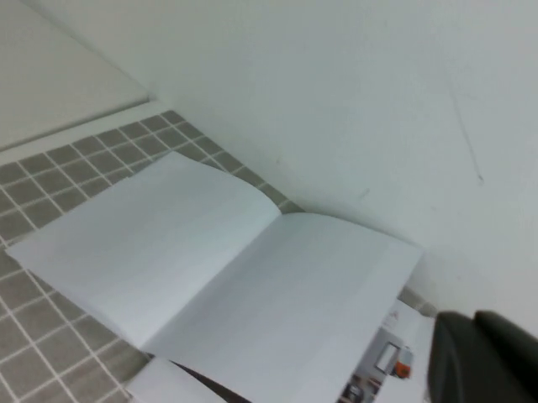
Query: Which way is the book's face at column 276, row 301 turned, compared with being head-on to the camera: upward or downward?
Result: Up.
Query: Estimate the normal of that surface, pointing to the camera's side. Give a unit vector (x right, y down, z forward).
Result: (0.04, -0.76, -0.65)
